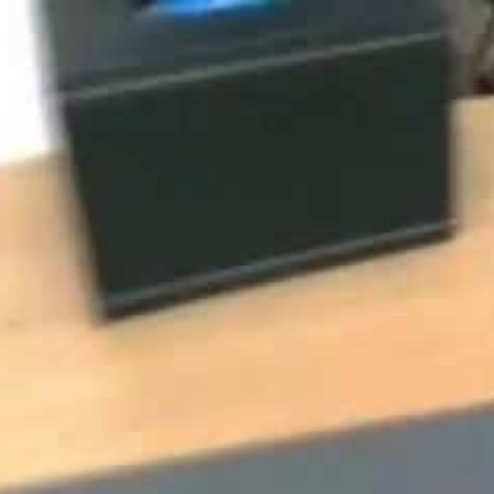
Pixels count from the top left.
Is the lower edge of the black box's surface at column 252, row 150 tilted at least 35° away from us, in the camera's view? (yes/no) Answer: No.
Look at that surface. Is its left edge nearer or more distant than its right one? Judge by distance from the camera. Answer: Nearer.
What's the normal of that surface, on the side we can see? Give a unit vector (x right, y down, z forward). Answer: [0.20, 0.47, -0.86]
